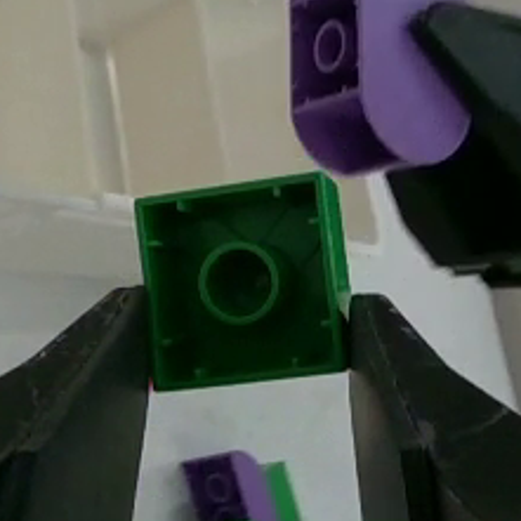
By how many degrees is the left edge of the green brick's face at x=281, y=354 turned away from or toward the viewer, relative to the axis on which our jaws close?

away by 11 degrees

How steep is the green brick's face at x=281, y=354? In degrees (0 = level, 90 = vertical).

69 degrees

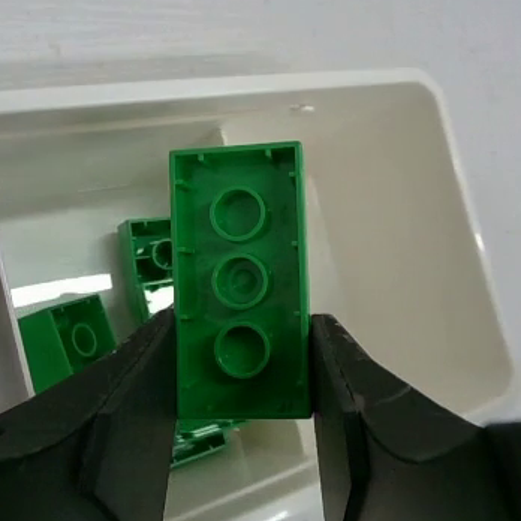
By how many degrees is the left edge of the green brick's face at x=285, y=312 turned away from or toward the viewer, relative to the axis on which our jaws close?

away by 5 degrees

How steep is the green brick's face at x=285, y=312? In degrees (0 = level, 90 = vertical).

32 degrees

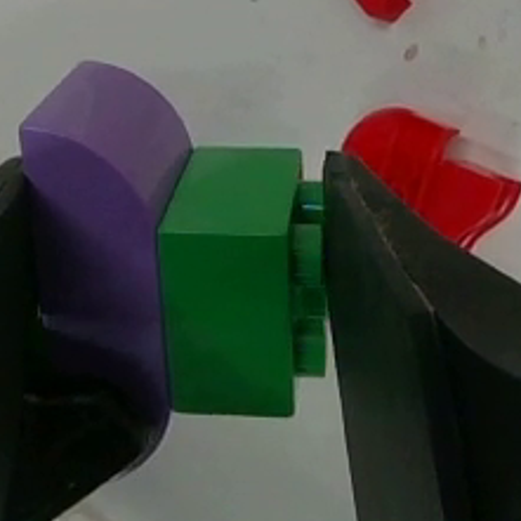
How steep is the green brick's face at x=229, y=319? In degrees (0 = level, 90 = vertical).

37 degrees

